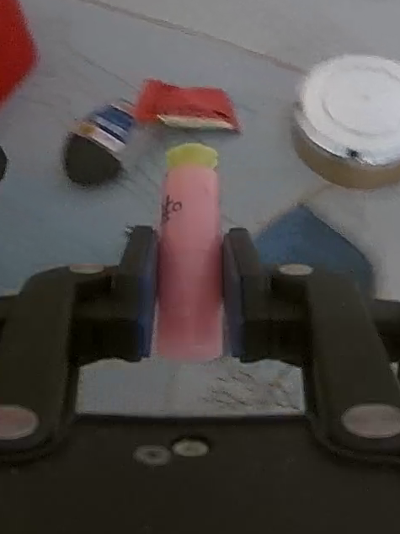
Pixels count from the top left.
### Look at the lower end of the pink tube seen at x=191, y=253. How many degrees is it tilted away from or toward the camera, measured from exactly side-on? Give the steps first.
Ends: lower x=193, y=361; upper x=189, y=144
Axis, upper to lower (right, down, forward): x=0.03, y=0.78, z=-0.63
Result: 42 degrees toward

